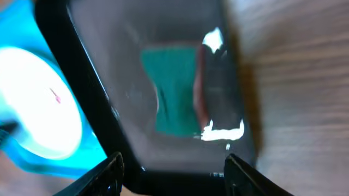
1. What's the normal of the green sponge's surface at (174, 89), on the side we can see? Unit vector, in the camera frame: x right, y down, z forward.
(-0.36, 0.41, -0.84)
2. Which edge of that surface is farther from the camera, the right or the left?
the left edge
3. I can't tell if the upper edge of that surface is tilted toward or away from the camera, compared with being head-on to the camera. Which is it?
toward the camera
